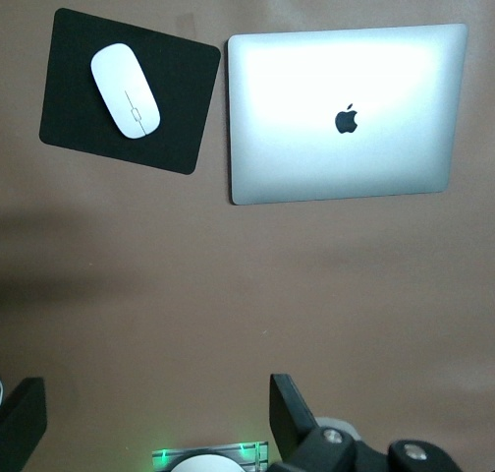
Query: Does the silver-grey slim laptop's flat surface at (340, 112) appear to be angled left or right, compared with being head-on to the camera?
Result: right
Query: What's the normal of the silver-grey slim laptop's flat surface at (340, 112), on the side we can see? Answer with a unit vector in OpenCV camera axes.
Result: (0.20, 0.26, -0.94)
